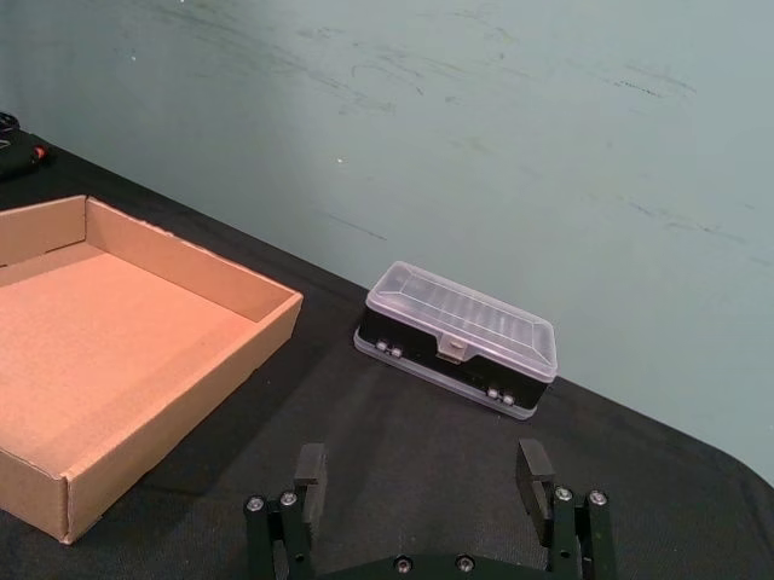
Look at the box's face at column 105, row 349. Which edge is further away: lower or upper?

The upper edge.

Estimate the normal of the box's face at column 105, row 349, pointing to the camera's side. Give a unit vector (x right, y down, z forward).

x=0.31, y=-0.85, z=-0.43

